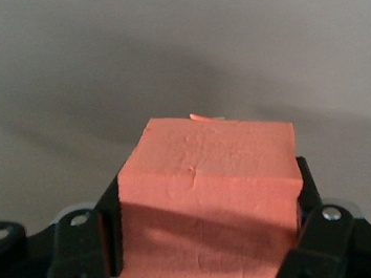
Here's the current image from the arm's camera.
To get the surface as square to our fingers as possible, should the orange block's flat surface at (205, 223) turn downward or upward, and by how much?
Turn it down by 1°
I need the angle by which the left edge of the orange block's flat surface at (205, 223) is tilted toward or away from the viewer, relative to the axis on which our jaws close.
0°
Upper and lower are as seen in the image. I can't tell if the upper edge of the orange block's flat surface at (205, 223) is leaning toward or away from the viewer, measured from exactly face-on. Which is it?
Toward
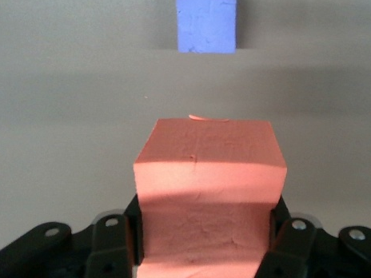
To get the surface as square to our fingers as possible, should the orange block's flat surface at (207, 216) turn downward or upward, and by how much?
Turn it up by 7°
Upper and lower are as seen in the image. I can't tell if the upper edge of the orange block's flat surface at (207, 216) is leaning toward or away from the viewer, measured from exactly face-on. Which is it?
Toward
